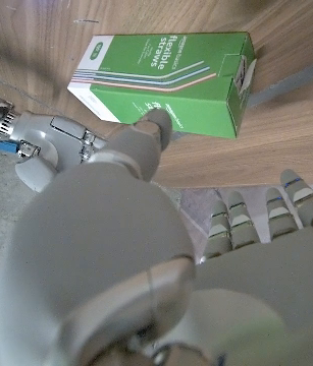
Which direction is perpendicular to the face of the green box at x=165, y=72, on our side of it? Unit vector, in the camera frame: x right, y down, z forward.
x=-0.47, y=-0.34, z=-0.82

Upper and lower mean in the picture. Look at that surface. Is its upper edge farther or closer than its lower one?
farther

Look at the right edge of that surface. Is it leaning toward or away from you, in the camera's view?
toward

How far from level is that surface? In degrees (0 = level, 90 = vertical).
90°

